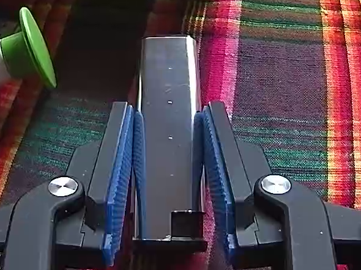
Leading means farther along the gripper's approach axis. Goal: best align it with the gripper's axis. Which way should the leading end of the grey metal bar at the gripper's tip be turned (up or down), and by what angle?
Turn it down by 33 degrees
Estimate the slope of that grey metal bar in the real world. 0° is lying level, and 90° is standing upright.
2 degrees
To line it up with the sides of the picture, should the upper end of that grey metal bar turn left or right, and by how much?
Turn it right by 1 degree
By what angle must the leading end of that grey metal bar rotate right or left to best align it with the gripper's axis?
Turn it right by 1 degree
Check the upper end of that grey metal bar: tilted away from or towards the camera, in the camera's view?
Away
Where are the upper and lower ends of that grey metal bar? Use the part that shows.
(165, 35) and (170, 252)
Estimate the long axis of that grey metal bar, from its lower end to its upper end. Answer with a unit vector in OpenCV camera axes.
[-0.04, -0.91, 0.41]
